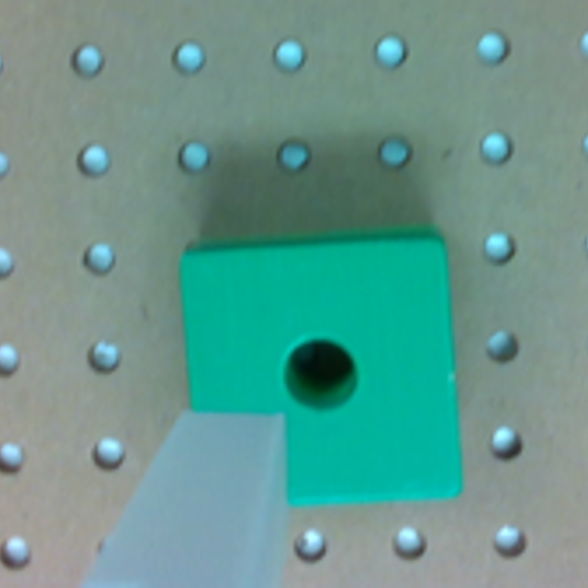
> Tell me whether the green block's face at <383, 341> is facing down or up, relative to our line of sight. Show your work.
Normal (right, down, forward): x=-0.07, y=0.19, z=-0.98
Result: Down.
